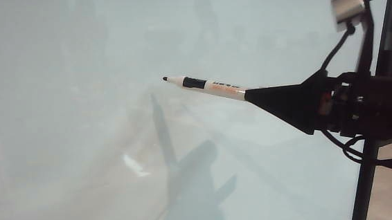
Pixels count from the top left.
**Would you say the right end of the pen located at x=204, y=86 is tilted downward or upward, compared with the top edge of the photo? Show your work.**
Ends: right x=246, y=94; left x=163, y=77
Result: Down

